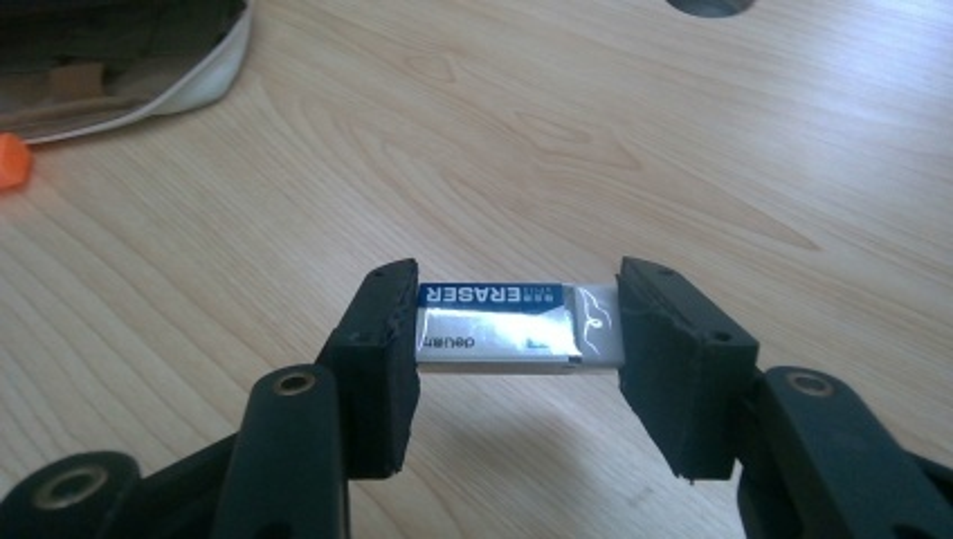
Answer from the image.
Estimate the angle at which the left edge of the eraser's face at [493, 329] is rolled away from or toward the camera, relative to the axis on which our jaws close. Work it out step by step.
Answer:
Normal (right, down, forward): [-0.02, -0.40, -0.92]
Line between the fingertips: [1.00, 0.01, 0.01]
Result: Away by 2 degrees.
